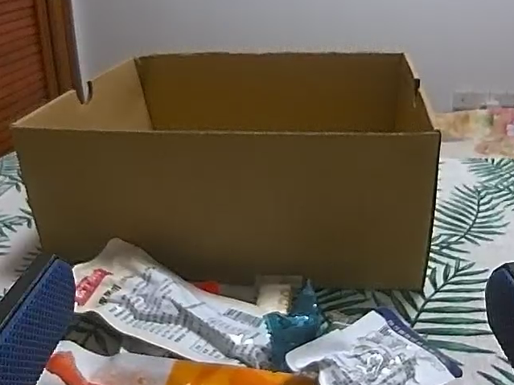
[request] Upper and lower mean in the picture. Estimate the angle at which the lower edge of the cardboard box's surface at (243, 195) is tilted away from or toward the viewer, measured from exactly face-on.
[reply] 31 deg away
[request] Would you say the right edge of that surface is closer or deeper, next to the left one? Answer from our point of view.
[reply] closer
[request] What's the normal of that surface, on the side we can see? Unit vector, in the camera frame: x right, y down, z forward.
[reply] x=-0.18, y=0.50, z=-0.84
